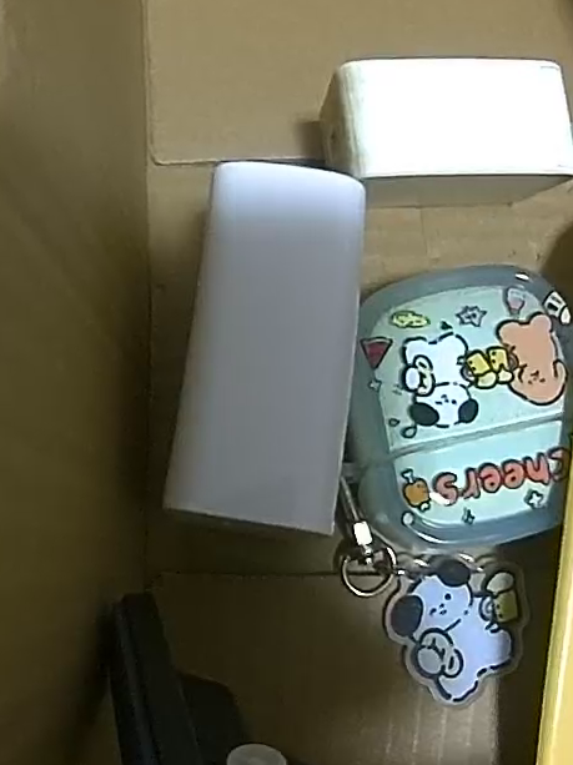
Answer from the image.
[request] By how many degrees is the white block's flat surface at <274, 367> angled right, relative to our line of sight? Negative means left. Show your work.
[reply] Normal (right, down, forward): (0.20, -0.17, -0.96)
Result: 11
